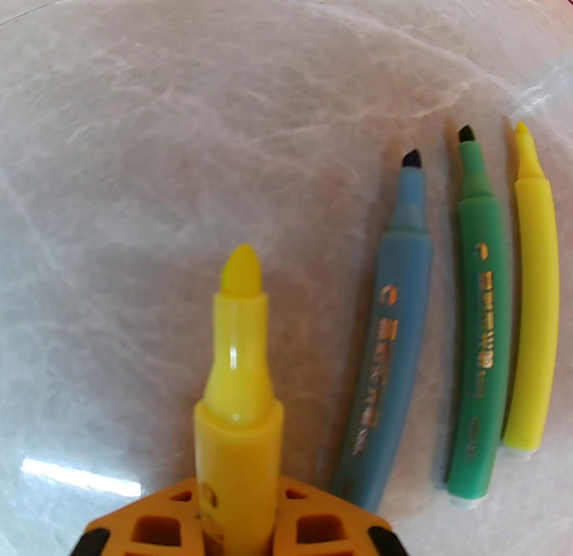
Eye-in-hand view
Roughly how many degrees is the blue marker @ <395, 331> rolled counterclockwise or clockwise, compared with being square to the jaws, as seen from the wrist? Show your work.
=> Ends: upper <410, 149>; lower <350, 507>
Axis, lower to upper (right, down, forward): [0.17, -0.98, 0.12]
Fingers: [-0.14, -0.41, 0.90]
Result: 13 degrees clockwise.
